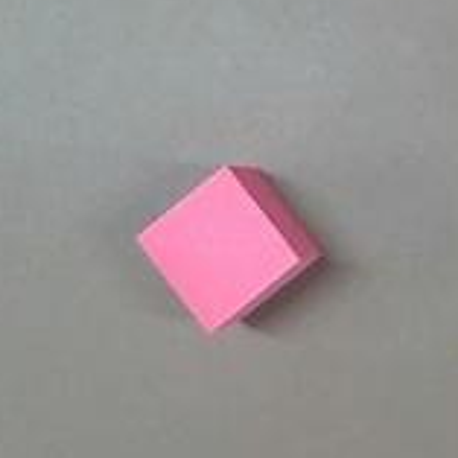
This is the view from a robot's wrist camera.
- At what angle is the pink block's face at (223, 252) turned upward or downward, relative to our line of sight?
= Down by 1°.
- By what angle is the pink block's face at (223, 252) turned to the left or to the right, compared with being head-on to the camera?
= Left by 17°.
